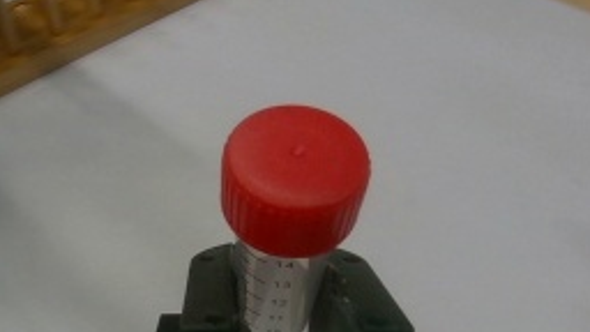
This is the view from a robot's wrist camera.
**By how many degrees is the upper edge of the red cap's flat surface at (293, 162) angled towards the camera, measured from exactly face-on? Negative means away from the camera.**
-40

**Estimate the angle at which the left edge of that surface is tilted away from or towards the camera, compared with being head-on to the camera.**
Towards by 8°.

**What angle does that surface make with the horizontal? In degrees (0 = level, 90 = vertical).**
5°.

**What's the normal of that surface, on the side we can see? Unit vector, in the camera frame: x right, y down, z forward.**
x=0.11, y=-0.64, z=-0.76

